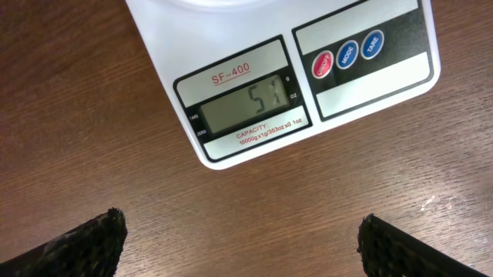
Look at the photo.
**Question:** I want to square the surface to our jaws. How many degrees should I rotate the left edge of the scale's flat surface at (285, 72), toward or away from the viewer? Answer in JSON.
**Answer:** {"turn": "toward", "degrees": 1}

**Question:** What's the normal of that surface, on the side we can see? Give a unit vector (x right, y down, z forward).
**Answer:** [-0.01, 0.27, -0.96]

